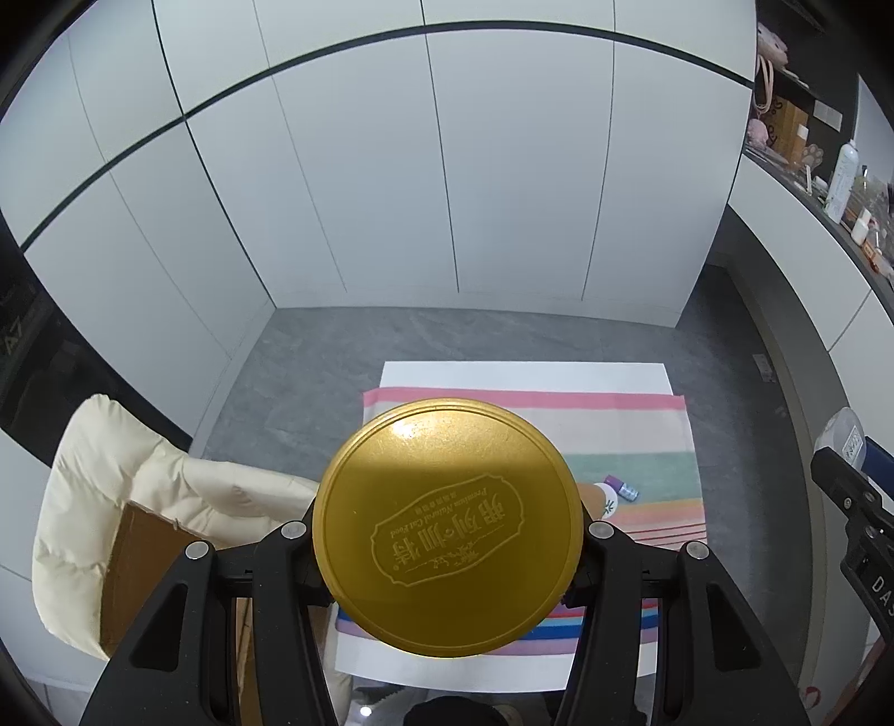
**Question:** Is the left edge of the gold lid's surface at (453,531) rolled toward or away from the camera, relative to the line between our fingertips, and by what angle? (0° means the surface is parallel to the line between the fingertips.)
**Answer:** away by 2°

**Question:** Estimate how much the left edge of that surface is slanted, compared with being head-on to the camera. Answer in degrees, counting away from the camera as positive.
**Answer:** 0

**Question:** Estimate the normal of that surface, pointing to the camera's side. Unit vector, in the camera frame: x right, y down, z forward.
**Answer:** x=-0.02, y=-0.34, z=-0.94

